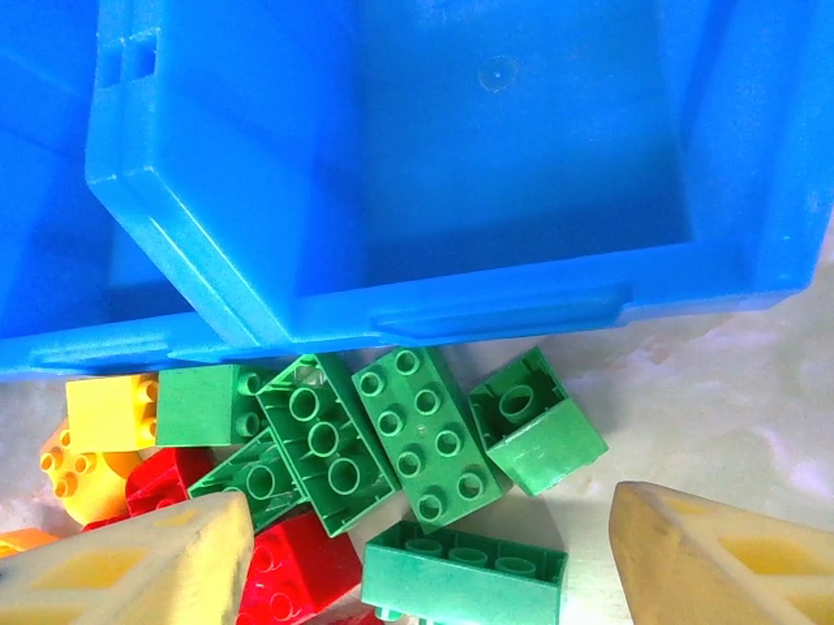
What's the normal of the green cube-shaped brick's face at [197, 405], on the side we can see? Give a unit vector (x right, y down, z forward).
[-0.34, -0.18, -0.92]
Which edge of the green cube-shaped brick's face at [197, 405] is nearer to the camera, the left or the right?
right
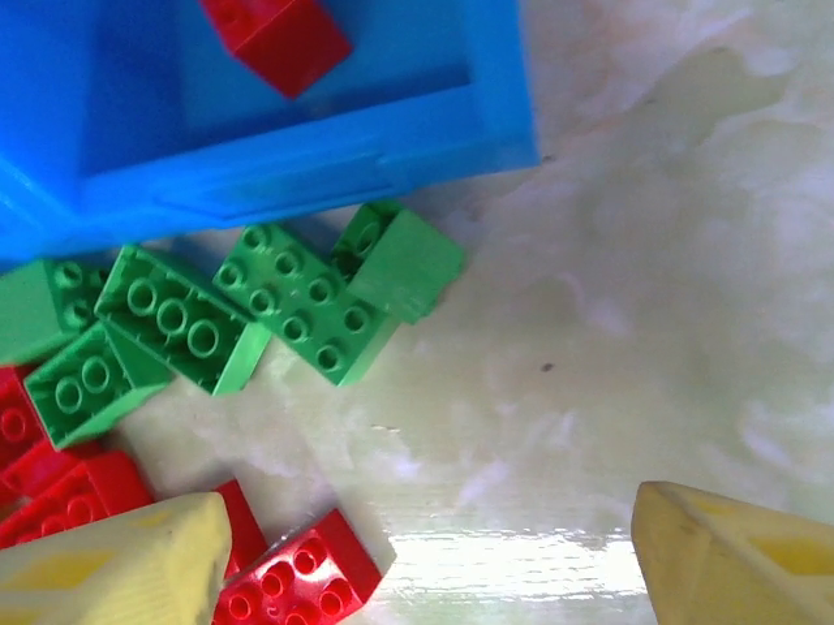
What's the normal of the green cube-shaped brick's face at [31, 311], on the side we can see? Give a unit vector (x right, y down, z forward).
[-0.25, -0.01, -0.97]
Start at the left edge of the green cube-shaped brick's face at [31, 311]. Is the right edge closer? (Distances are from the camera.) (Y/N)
Y
